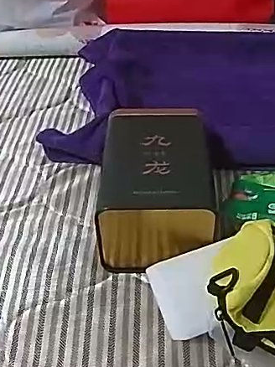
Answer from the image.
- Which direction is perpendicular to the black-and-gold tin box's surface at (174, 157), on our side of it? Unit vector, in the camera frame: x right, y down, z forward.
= (-0.05, -0.76, -0.65)
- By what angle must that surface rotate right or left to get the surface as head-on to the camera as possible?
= 0°
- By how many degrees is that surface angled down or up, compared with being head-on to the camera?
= Up by 52°
